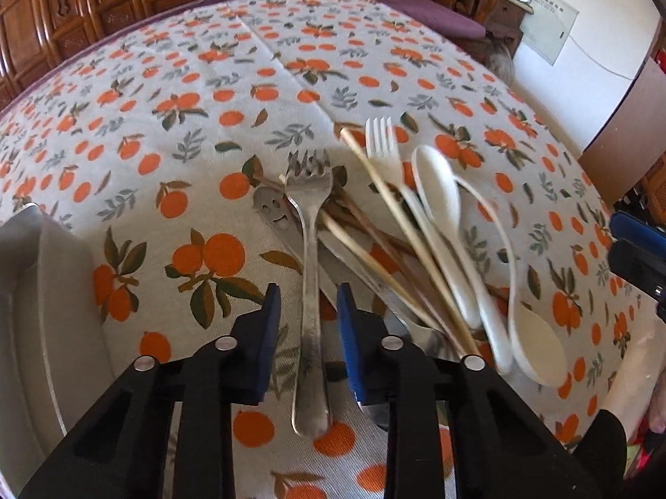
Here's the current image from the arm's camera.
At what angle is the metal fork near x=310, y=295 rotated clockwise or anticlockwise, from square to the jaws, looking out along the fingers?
Anticlockwise by 1°.

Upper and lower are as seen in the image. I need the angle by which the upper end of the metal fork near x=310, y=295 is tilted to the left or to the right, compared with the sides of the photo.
To the left by 1°.

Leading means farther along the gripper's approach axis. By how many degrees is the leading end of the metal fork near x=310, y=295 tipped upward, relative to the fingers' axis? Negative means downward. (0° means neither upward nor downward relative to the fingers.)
49

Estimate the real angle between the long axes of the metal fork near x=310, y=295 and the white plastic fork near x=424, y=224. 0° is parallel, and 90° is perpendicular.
16°.

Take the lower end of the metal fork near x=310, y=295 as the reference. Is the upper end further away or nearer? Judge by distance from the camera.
Further away.

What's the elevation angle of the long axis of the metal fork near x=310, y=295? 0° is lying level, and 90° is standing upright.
3°.

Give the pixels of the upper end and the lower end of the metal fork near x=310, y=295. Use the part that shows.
x=308, y=150 and x=312, y=438

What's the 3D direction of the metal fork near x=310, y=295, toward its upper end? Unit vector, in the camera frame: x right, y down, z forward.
[-0.04, -0.94, 0.35]

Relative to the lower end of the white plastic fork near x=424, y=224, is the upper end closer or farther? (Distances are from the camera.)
Farther.

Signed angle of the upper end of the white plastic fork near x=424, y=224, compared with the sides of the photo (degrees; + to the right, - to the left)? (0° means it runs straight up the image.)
-28

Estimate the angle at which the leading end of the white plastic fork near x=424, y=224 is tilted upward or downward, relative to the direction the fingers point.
Upward by 44°.

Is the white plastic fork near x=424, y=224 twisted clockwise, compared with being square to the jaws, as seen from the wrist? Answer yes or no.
No.

